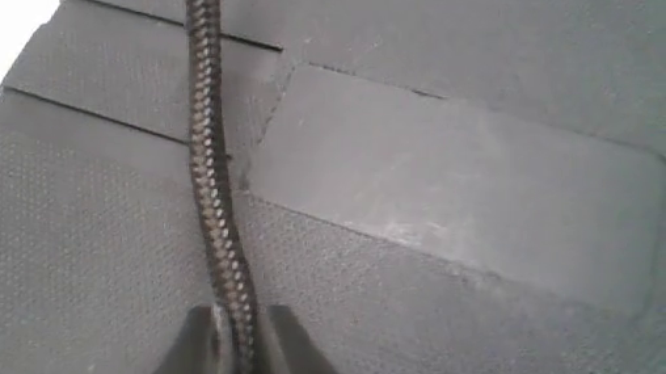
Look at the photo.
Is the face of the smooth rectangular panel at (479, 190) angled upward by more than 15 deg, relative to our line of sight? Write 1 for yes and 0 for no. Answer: 1
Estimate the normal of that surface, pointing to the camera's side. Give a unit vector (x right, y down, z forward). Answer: [0.01, -0.47, -0.88]
